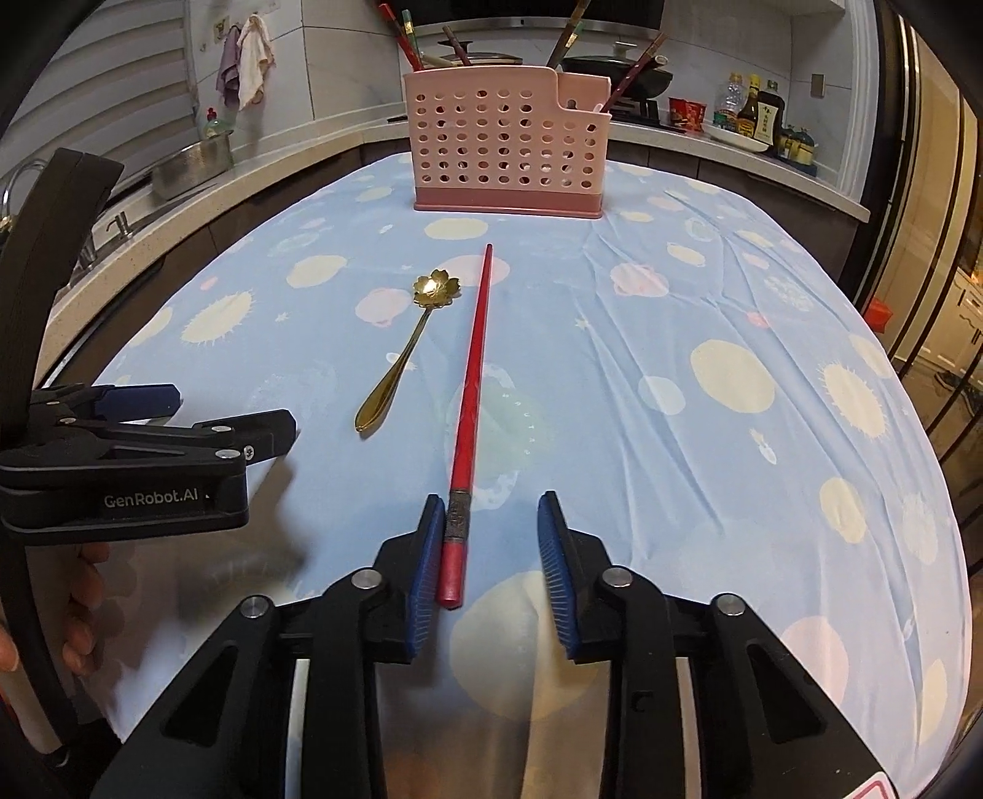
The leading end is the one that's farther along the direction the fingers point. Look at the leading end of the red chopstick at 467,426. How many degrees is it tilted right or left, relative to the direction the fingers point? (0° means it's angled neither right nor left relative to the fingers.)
3 degrees right

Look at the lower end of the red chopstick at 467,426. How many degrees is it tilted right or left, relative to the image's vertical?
6 degrees left

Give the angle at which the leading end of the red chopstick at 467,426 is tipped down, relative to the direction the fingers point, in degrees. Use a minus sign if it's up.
-34

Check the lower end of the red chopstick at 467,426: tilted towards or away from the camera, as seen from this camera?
towards the camera

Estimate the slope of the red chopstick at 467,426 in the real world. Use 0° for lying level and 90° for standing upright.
1 degree

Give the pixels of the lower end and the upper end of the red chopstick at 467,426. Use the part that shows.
448,609 and 490,244

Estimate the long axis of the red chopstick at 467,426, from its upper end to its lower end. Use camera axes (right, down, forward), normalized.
x=-0.05, y=0.72, z=-0.69

